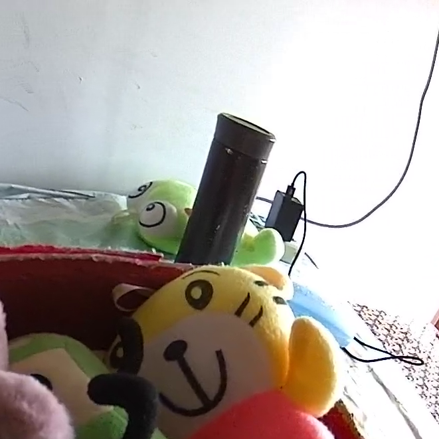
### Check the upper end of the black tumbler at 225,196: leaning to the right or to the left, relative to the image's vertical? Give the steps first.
Ends: upper 248,121; lower 198,270
Result: right

